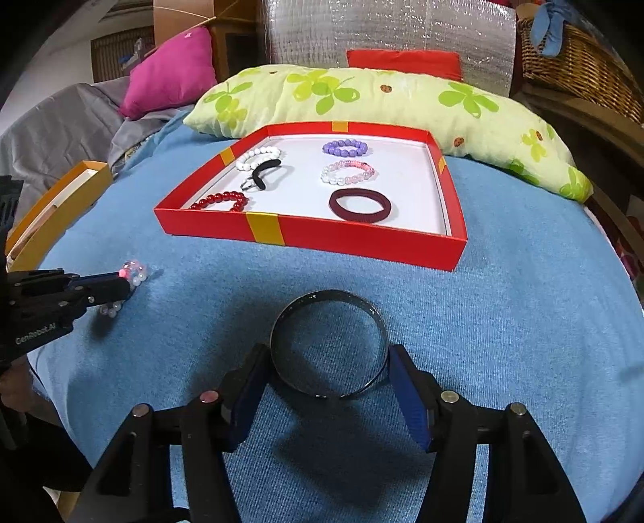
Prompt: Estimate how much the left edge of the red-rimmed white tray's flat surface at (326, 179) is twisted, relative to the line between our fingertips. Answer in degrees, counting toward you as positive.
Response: -3

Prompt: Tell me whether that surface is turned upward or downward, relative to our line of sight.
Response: Upward

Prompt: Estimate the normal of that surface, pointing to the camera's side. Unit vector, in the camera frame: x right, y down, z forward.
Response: [-0.06, -0.69, -0.72]

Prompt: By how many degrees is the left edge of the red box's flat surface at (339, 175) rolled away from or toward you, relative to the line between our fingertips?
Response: Away from me by 3°

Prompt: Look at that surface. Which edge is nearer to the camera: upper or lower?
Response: The lower edge

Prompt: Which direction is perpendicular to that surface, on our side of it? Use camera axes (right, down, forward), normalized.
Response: [-0.06, -0.69, -0.72]

